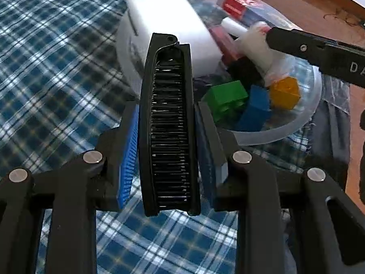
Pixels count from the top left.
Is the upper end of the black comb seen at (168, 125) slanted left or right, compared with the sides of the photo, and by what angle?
0°
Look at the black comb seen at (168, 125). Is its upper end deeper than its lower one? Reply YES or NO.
YES
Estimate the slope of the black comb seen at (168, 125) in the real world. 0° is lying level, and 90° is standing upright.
4°
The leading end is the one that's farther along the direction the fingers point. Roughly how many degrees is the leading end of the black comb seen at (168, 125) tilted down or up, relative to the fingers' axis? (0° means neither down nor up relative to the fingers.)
up by 32°
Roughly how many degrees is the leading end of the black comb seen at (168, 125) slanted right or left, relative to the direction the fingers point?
0°
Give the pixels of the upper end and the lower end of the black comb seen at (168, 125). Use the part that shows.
(167, 32) and (168, 216)
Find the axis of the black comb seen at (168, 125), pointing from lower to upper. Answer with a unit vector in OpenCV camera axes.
(-0.04, -0.93, 0.36)
